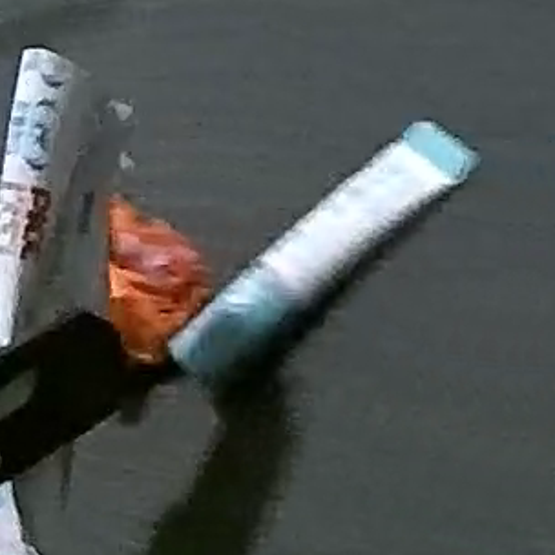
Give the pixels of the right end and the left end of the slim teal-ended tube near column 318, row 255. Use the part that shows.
column 459, row 133 and column 184, row 381
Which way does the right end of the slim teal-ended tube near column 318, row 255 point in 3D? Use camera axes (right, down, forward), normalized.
x=0.76, y=-0.63, z=0.14
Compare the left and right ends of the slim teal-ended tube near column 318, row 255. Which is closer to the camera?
left
